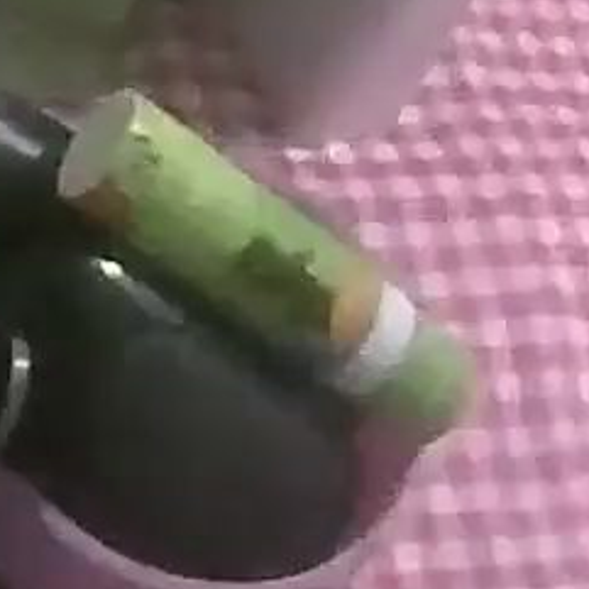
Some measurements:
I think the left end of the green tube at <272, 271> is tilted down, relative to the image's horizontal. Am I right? No.
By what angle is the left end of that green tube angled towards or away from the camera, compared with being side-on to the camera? 29 deg towards.
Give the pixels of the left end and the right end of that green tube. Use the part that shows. <71, 133> and <468, 414>
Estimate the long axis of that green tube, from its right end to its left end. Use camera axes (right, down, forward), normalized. [-0.73, -0.49, -0.49]
